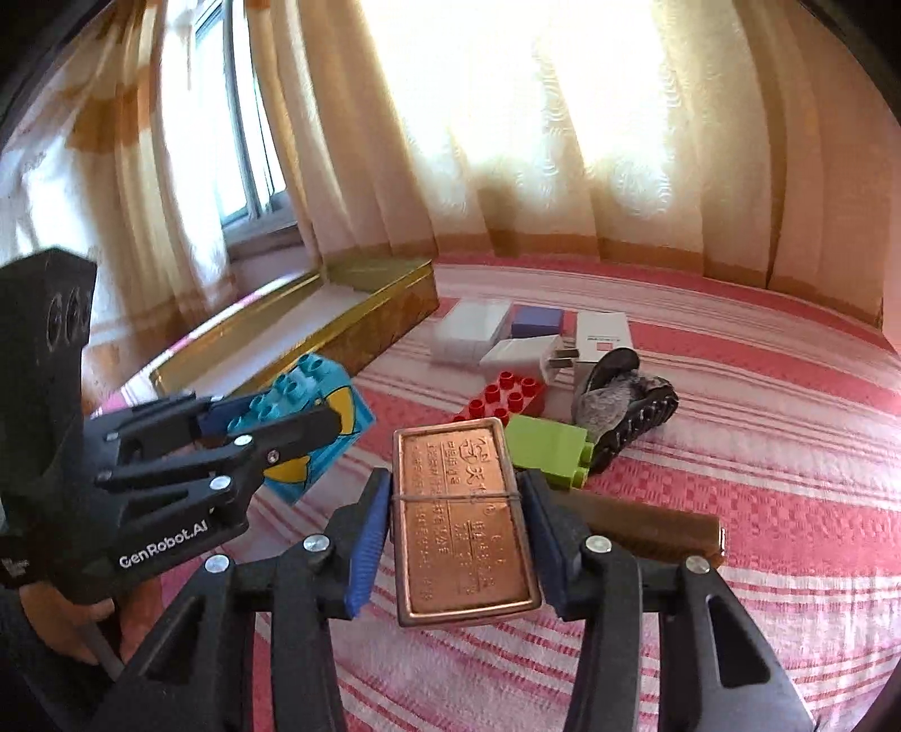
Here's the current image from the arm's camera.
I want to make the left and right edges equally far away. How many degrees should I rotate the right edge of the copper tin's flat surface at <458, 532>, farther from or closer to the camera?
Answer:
Turn it 4° farther from the camera.
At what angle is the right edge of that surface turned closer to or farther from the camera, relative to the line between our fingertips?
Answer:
4° closer.
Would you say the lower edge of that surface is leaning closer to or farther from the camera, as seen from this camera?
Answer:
Closer.
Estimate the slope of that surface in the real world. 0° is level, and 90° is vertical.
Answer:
8°.
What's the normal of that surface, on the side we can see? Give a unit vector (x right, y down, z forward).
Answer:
[-0.08, -0.77, -0.63]
